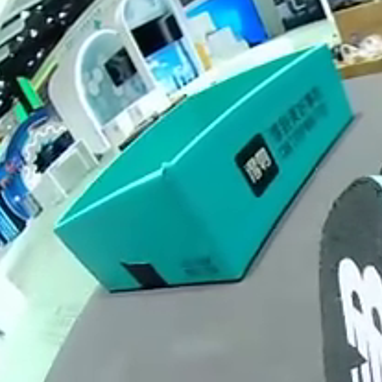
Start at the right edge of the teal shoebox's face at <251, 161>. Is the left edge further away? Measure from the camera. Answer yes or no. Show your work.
Normal (right, down, forward): [0.62, -0.16, -0.77]
Result: No

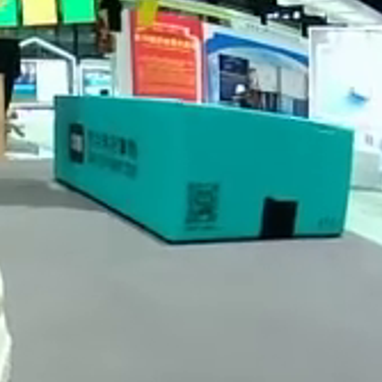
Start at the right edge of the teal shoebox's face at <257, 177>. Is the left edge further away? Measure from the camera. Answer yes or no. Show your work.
Normal (right, down, forward): [0.57, 0.22, -0.79]
Result: No

